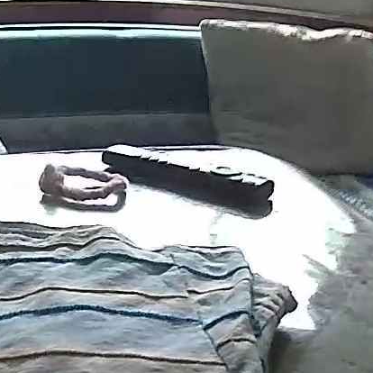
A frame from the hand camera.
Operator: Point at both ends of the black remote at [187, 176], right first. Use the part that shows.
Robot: [271, 200] and [102, 155]
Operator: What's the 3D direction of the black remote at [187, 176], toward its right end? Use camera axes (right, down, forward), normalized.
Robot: x=0.86, y=0.22, z=-0.46
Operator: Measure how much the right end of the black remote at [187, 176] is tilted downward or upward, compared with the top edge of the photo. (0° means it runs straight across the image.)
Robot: 15 degrees down
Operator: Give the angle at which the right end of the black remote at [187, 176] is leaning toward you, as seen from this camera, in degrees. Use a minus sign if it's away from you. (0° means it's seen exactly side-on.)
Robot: 28
